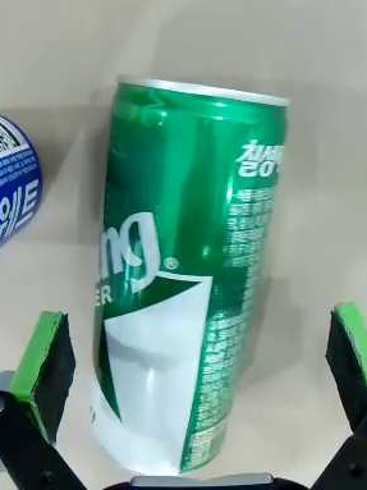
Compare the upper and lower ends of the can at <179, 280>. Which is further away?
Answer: lower
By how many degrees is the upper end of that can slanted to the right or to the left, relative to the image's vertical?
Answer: right by 7°
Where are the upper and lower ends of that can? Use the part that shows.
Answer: <205, 85> and <154, 474>
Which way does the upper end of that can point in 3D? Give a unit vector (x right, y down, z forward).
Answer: [0.12, -0.93, -0.34]
